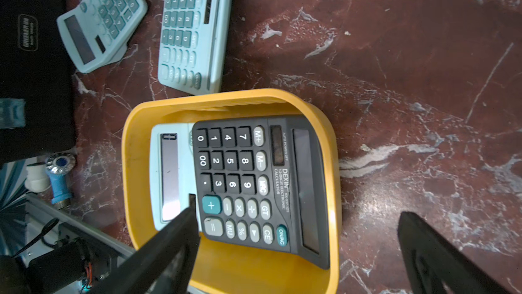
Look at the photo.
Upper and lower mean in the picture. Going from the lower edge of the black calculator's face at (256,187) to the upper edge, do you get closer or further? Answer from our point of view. closer
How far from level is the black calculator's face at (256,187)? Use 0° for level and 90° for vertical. 6°
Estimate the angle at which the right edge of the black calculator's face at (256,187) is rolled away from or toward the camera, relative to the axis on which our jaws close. toward the camera by 18°
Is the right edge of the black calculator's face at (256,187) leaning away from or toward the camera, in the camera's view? toward the camera
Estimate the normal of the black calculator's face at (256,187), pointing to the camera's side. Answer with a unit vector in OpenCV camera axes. [-0.47, 0.23, -0.85]
